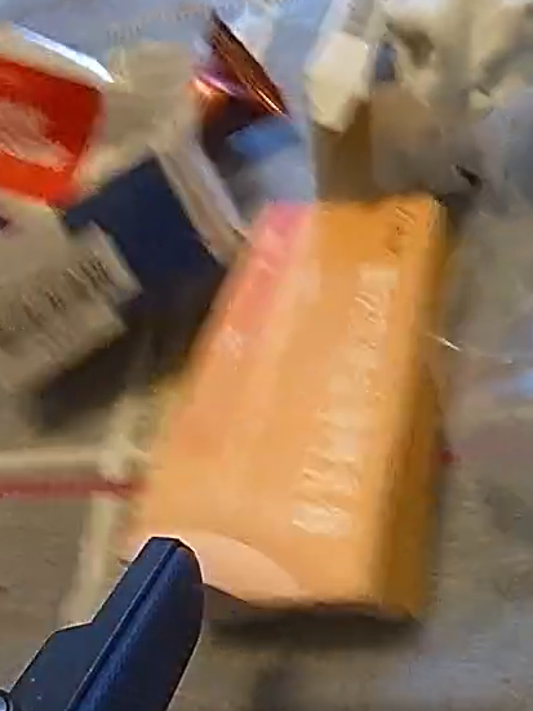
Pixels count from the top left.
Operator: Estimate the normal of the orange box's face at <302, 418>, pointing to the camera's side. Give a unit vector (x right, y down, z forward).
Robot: [-0.27, -0.62, -0.73]
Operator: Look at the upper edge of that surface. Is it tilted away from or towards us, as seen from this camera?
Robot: Away
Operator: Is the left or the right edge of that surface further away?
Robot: Left
